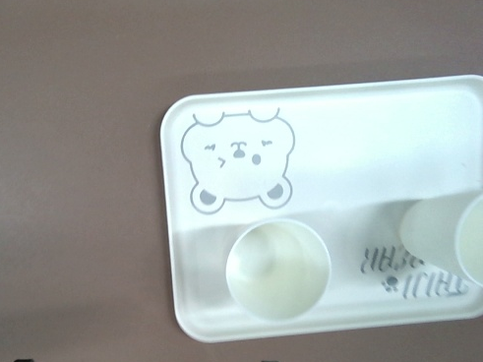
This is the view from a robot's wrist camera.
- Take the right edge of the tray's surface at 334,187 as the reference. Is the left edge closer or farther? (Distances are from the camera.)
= closer
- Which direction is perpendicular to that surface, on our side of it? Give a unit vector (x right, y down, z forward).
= [0.21, -0.04, -0.98]
